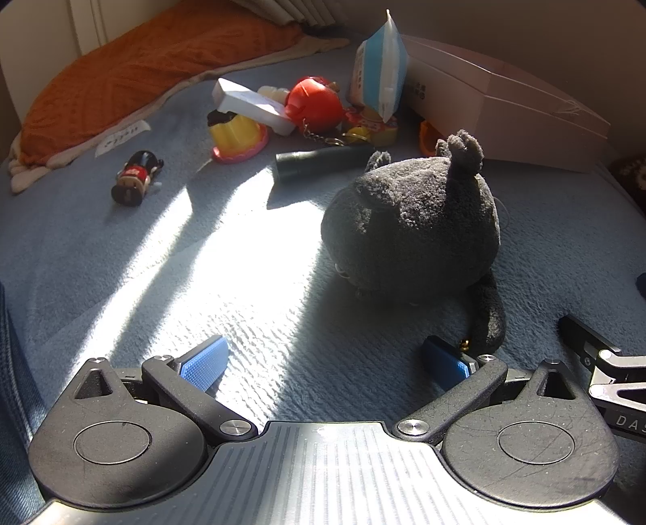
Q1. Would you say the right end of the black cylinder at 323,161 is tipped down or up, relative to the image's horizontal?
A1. Up

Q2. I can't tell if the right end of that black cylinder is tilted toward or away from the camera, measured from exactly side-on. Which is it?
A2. Away

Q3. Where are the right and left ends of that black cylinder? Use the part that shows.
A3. 375,152 and 272,173

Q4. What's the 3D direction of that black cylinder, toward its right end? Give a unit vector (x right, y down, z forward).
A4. (0.96, -0.26, 0.11)

